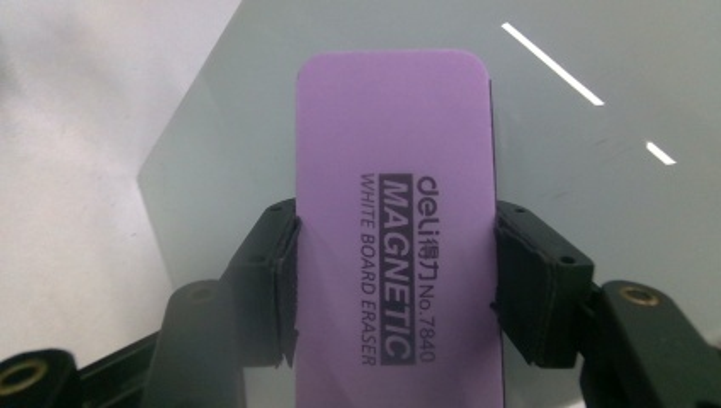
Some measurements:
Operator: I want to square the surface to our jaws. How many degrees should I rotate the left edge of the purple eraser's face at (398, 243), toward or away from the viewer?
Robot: turn it 5° toward the viewer
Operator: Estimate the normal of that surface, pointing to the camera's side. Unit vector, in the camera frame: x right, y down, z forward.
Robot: x=-0.08, y=-0.06, z=-0.99
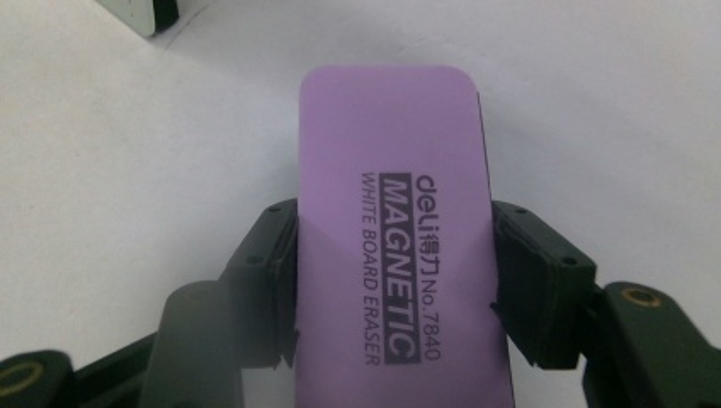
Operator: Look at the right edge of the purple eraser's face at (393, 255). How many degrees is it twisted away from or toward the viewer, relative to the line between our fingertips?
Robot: 0°
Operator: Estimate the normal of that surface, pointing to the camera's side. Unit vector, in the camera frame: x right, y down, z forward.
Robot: x=0.01, y=-0.19, z=-0.98
